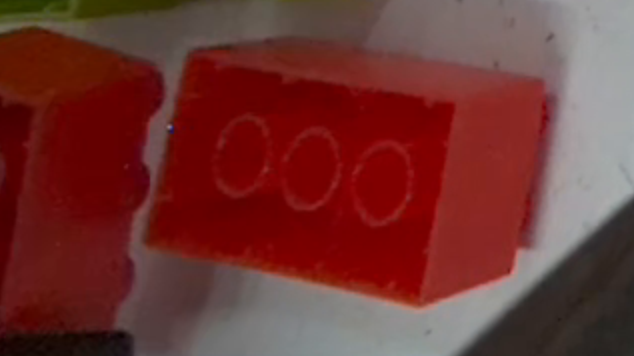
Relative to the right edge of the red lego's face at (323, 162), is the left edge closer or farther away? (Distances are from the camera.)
Farther away.
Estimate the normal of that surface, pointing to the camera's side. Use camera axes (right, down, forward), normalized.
[-0.75, 0.09, -0.65]
